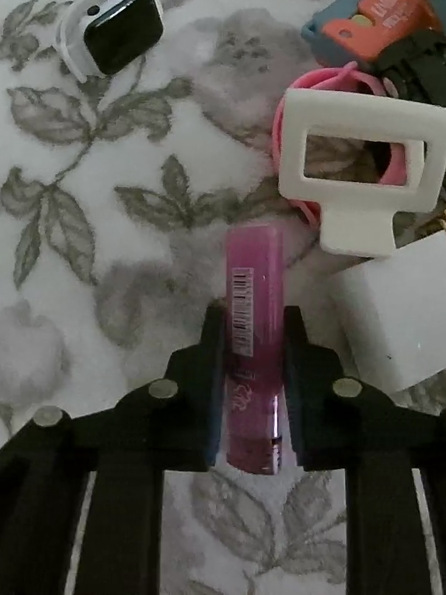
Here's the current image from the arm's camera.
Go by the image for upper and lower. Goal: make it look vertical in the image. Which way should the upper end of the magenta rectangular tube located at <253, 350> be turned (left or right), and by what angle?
turn it 1° left
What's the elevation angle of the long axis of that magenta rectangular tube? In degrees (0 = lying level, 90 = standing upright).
5°
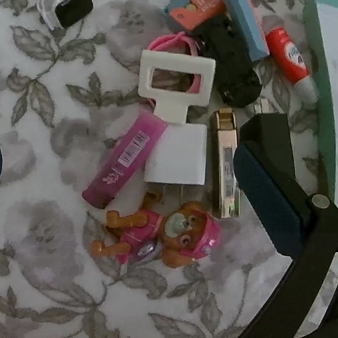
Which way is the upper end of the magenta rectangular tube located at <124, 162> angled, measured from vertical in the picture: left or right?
right
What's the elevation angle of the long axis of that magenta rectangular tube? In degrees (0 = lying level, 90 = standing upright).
25°
